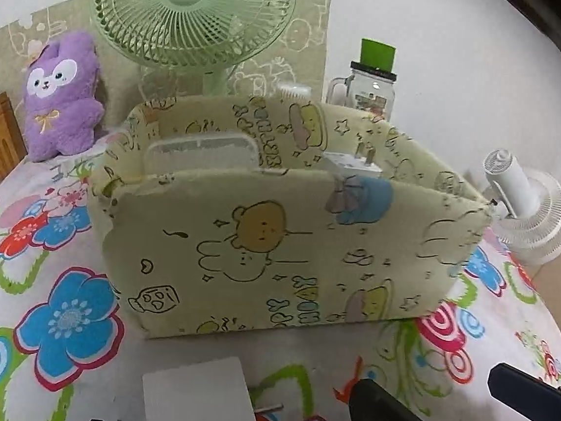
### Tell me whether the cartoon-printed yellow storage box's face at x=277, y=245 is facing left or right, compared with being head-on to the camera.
right

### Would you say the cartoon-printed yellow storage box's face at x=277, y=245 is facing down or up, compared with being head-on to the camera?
down

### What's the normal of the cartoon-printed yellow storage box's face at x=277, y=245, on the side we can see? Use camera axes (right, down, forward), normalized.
x=0.23, y=0.57, z=-0.78

